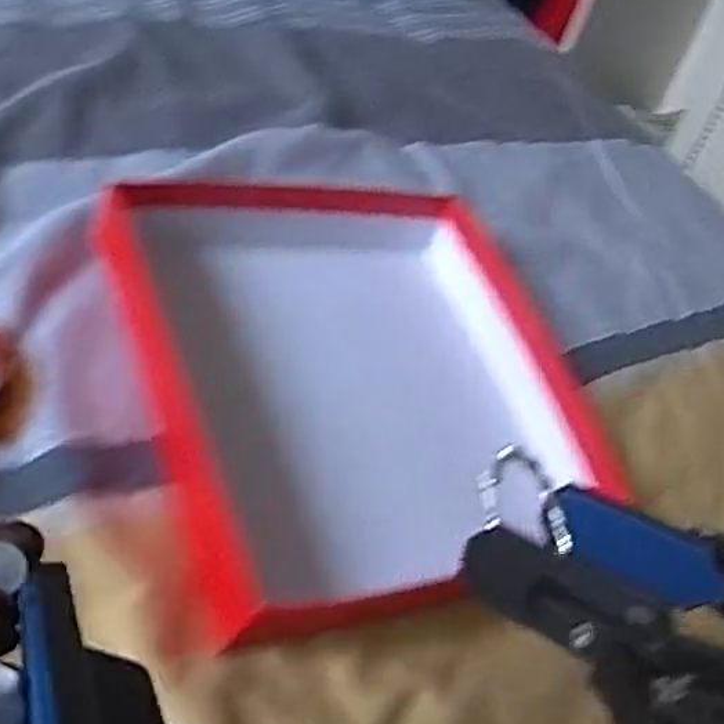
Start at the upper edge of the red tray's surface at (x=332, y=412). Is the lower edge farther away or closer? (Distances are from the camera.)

Closer

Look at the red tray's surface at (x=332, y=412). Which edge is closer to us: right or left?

Left

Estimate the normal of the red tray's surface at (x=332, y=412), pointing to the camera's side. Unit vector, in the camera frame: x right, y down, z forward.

x=0.42, y=-0.63, z=-0.66

